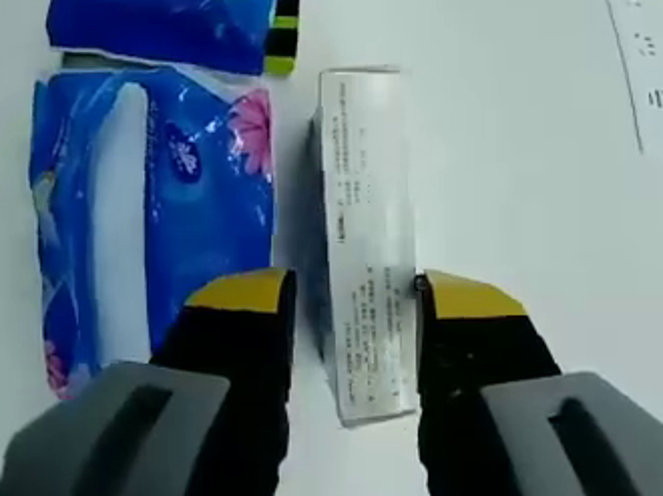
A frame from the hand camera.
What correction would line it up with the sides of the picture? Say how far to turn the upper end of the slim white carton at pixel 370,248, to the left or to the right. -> Turn it right by 4 deg.
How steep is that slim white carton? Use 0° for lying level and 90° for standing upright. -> 11 deg.
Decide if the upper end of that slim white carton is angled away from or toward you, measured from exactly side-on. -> Away.
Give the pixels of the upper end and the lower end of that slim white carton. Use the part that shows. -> 357,67 and 382,425
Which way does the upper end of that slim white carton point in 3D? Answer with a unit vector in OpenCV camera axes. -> x=-0.04, y=-0.99, z=0.12
